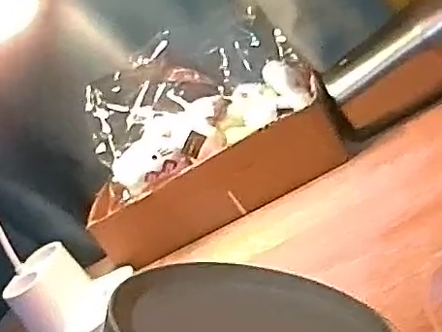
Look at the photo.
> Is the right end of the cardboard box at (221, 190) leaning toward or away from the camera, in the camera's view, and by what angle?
17° toward
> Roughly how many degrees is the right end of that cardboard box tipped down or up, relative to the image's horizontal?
28° up
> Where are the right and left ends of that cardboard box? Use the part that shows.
(340, 127) and (102, 255)
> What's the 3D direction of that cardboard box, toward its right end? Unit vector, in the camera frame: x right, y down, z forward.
x=0.85, y=-0.47, z=-0.26
